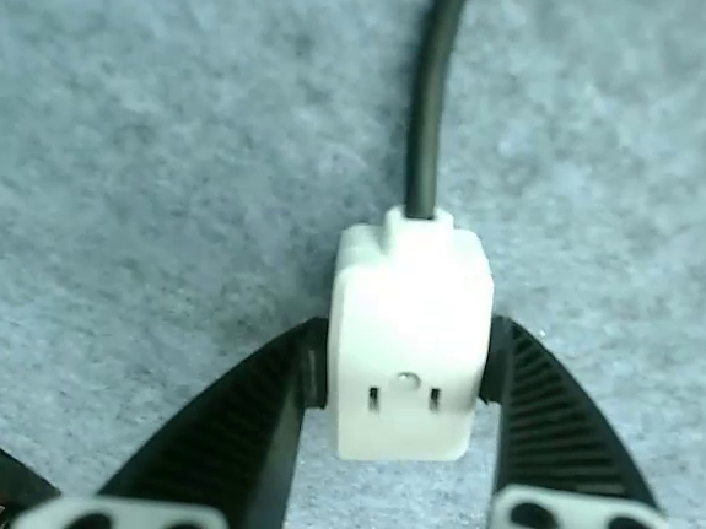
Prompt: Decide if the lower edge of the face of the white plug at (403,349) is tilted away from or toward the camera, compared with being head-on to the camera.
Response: away from the camera

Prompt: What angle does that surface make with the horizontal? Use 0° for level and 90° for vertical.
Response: 12°

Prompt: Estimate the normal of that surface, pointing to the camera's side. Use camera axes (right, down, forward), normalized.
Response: (-0.07, 0.52, -0.85)

